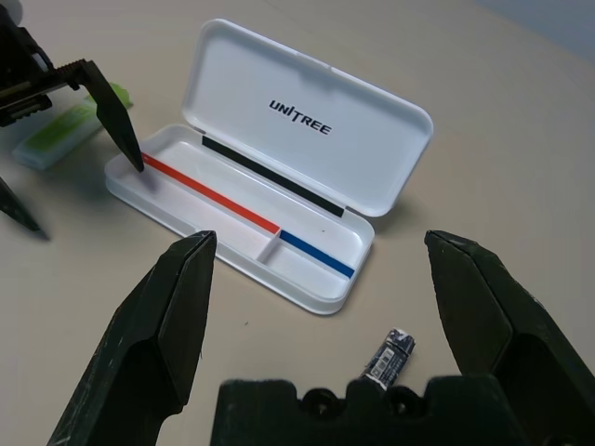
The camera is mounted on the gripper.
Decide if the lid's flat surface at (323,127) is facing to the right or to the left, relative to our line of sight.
To the left
